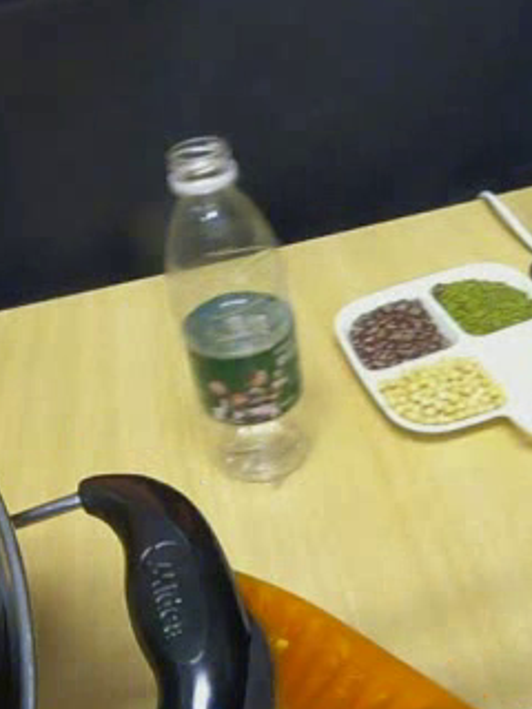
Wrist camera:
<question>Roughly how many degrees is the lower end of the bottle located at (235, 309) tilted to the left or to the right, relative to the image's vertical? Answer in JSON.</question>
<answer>{"direction": "right", "degrees": 12}</answer>
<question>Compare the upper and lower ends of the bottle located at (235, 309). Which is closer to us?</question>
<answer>the upper end</answer>
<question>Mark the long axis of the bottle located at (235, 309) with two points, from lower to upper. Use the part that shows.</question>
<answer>(268, 481) and (194, 138)</answer>
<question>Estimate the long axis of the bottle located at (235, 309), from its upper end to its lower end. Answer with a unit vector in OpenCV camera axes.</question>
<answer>x=0.15, y=0.87, z=0.47</answer>
